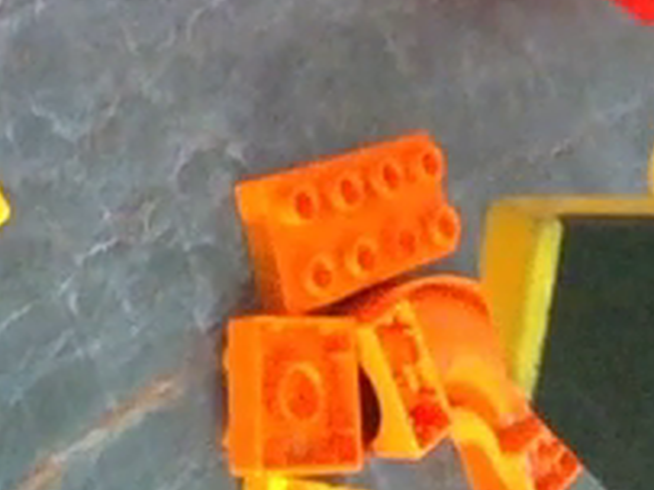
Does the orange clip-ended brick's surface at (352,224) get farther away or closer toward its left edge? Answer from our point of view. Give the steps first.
Normal (right, down, forward): [0.64, -0.14, -0.75]
Result: closer

